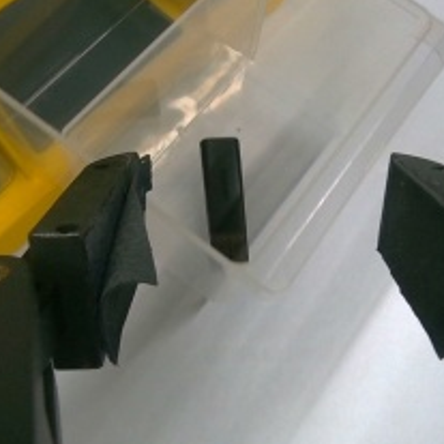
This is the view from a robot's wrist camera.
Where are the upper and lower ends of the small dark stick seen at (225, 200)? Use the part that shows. (219, 138) and (232, 262)
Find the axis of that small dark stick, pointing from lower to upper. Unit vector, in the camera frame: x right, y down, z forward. (-0.10, -0.96, 0.25)
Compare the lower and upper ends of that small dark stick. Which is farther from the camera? upper
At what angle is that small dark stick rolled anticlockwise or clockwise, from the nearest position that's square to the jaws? anticlockwise by 8 degrees
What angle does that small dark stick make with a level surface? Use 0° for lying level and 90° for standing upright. 5 degrees
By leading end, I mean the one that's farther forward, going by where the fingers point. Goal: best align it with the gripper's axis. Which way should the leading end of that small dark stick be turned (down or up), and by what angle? turn it down by 58 degrees
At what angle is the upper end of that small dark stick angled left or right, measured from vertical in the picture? left by 6 degrees
